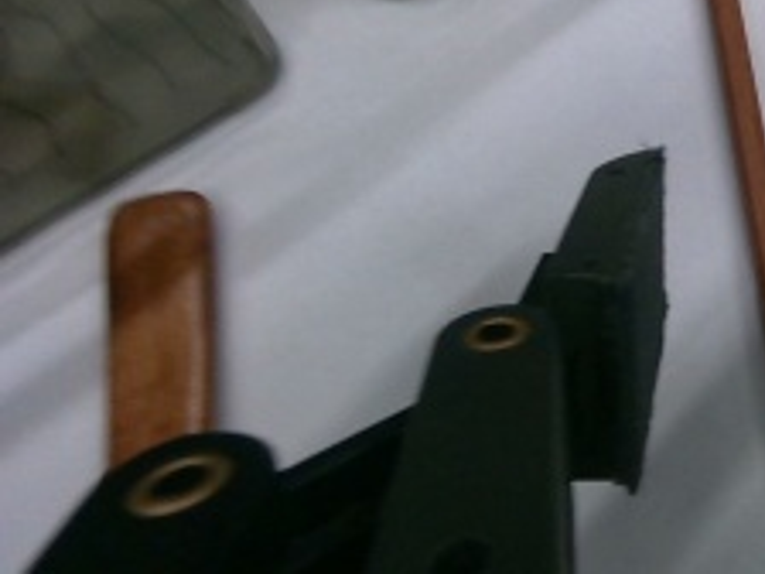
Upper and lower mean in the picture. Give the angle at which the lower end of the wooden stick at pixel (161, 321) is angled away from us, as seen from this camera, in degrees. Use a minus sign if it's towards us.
-24
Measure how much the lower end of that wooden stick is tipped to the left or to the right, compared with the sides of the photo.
1 deg to the right
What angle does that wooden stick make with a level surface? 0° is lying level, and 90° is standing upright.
1 deg
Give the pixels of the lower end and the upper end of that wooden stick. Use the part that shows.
(164, 454) and (157, 193)
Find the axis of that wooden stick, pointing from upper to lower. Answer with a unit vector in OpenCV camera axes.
[0.17, 0.90, -0.40]
